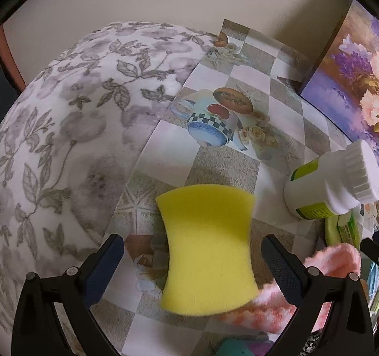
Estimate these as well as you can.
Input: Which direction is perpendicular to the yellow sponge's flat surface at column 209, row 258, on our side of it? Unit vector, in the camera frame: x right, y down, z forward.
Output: [0.14, -0.28, -0.95]
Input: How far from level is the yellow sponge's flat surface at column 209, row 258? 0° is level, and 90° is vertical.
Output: 2 degrees
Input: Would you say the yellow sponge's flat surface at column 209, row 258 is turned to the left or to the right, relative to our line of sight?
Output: Right
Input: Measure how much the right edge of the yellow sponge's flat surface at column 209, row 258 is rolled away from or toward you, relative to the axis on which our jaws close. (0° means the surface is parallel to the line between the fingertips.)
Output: 8 degrees away
